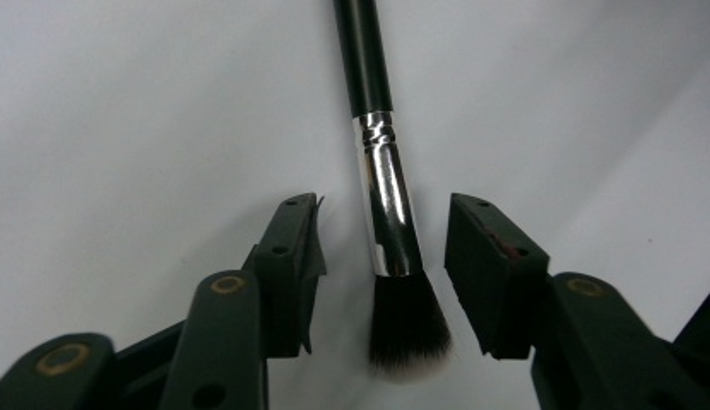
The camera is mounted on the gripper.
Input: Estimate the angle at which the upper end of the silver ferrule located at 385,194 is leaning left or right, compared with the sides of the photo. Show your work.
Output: Ends: upper 372,112; lower 398,276
Result: 9° left
